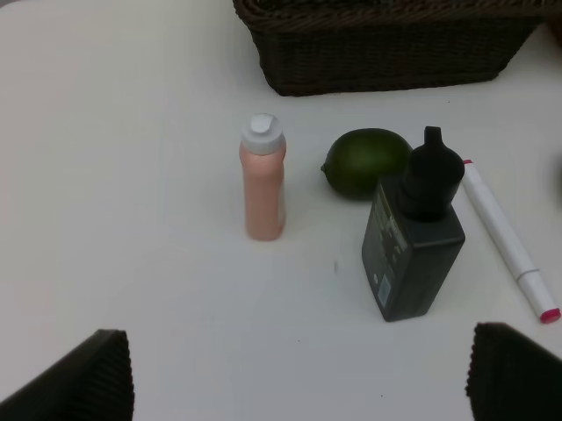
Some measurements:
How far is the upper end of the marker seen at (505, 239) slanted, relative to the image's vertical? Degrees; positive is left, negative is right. 31
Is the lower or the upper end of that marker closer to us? The lower end.
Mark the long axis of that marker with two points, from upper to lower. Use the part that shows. (460, 163) and (554, 321)
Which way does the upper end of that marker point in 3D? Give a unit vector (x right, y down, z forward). [-0.23, -0.78, 0.58]
